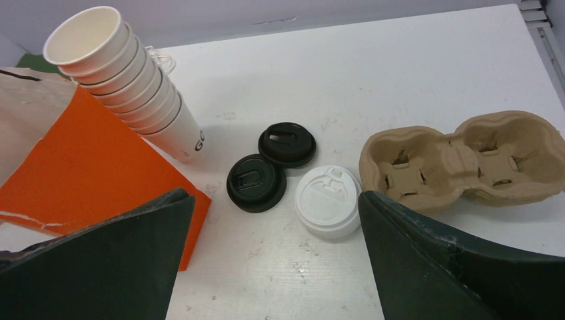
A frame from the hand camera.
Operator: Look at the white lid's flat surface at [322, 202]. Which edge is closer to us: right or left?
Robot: the right edge
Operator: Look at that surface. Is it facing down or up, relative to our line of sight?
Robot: up
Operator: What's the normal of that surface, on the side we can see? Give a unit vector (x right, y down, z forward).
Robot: (-0.29, -0.42, -0.86)
